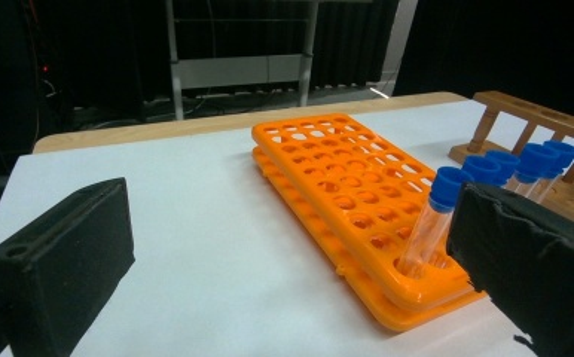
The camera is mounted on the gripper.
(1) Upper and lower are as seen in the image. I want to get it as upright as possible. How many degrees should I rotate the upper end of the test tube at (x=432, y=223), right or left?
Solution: 0°
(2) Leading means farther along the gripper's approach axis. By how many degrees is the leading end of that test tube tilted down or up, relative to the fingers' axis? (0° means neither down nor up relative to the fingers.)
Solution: down by 72°
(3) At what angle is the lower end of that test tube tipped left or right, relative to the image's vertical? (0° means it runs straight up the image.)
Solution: left by 25°
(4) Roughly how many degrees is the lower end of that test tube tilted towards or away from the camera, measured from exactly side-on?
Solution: away by 37°
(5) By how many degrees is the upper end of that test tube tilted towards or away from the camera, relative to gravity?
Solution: towards by 2°
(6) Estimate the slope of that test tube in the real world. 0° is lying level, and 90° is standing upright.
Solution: 88°
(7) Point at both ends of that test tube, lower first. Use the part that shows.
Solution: (x=407, y=276) and (x=457, y=168)
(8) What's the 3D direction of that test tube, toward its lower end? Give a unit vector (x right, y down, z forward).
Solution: [-0.08, 0.81, 0.58]
